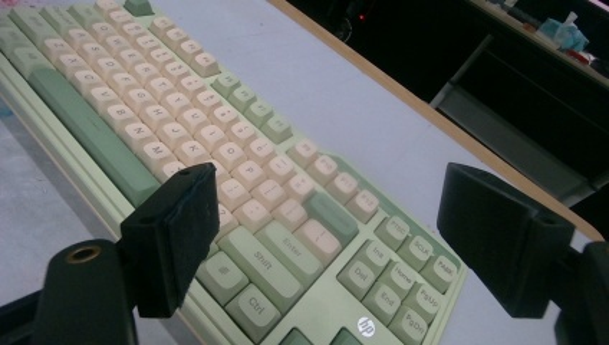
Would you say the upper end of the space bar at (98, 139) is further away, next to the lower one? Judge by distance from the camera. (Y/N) Y
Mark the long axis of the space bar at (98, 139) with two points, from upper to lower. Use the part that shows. (34, 70) and (150, 195)
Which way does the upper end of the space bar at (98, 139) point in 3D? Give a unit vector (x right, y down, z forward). x=-0.73, y=-0.64, z=0.23
